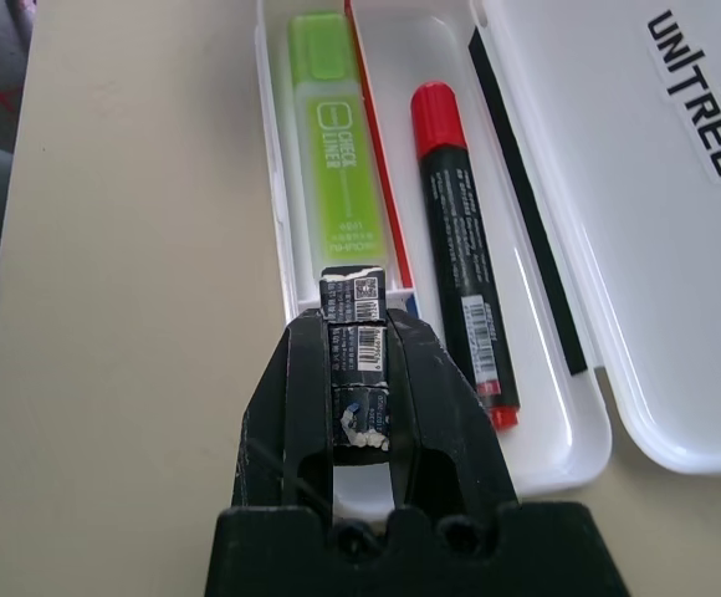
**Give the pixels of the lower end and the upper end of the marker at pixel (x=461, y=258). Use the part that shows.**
(x=493, y=431) and (x=428, y=83)

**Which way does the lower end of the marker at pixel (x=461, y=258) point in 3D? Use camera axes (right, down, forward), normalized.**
[0.09, 0.93, -0.36]

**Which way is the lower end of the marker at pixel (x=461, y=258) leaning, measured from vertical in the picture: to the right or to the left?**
right

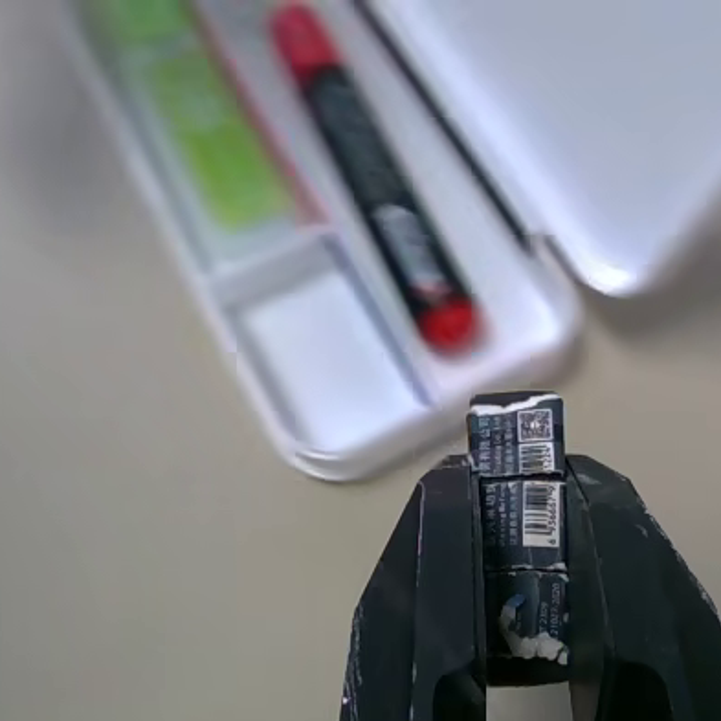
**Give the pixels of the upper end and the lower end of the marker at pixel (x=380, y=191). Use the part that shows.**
(x=283, y=6) and (x=463, y=349)

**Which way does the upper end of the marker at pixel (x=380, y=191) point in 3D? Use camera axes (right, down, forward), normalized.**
[-0.38, -0.82, 0.41]

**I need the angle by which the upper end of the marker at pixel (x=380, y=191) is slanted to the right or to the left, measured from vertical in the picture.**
28° left

